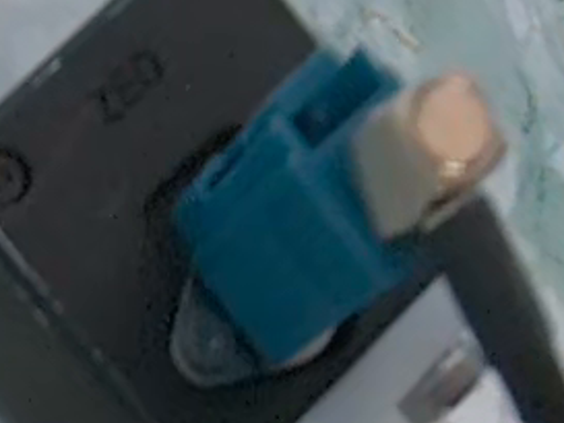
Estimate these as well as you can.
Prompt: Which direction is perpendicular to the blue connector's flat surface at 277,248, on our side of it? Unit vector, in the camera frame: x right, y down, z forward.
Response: [-0.61, 0.52, -0.60]

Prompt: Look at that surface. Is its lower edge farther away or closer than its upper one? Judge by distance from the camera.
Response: Farther away

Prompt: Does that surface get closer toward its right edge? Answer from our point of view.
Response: Yep

